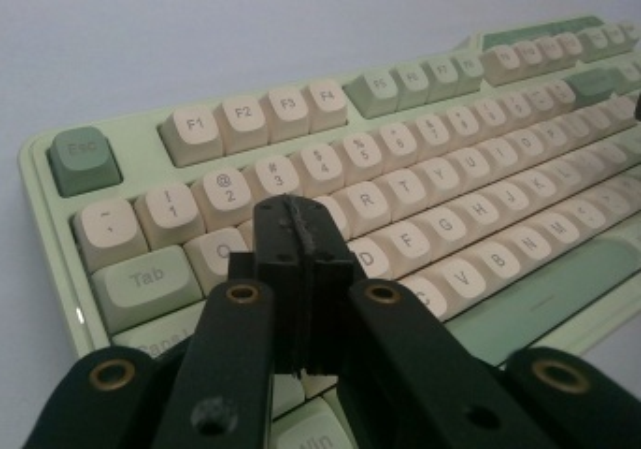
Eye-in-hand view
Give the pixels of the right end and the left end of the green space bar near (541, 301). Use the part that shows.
(632, 245) and (465, 348)
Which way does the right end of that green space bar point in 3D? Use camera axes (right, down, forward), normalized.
x=0.79, y=-0.29, z=0.54
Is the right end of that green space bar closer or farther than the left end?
Farther.
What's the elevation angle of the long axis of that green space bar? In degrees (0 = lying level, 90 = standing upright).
0°.
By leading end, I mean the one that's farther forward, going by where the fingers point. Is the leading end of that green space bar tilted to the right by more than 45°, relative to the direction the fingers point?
Yes.
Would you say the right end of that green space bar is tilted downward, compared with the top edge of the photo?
No.
